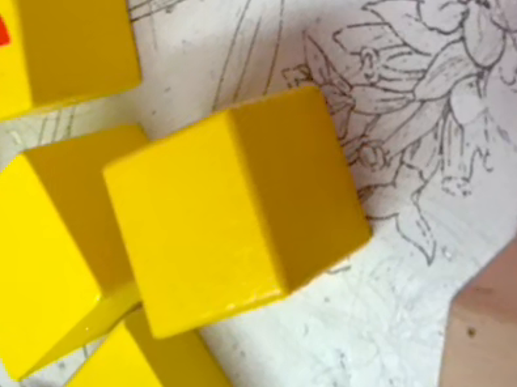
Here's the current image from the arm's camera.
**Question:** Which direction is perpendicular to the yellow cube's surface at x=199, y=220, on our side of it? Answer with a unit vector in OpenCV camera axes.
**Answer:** x=-0.56, y=0.22, z=-0.80

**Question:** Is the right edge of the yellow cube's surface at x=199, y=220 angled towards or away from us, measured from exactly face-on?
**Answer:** Towards.

